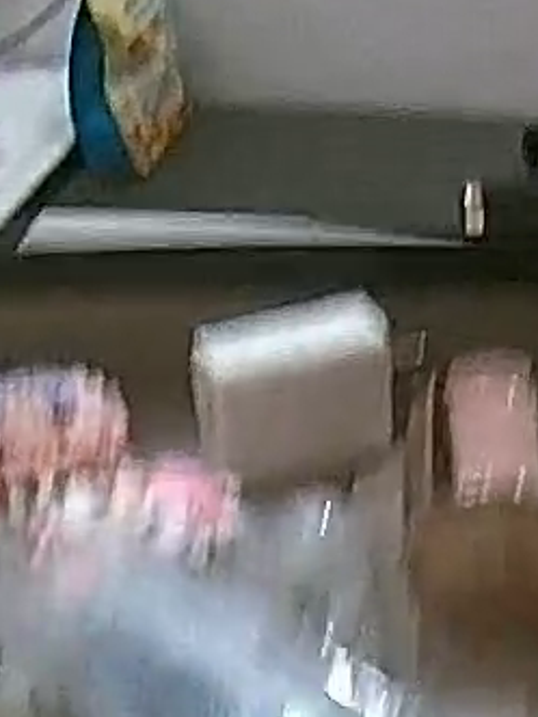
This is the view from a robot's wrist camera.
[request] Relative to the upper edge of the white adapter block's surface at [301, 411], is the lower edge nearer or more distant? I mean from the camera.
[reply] More distant
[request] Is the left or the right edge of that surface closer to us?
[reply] Left
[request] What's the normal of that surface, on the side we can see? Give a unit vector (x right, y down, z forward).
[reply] [0.32, 0.40, -0.86]
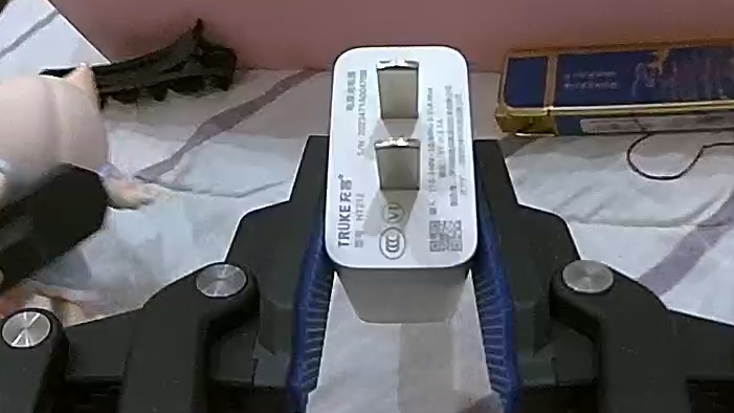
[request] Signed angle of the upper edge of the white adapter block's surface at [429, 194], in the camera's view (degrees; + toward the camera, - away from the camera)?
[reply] -20
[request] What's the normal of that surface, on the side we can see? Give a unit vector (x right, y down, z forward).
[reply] [-0.07, -0.33, -0.94]
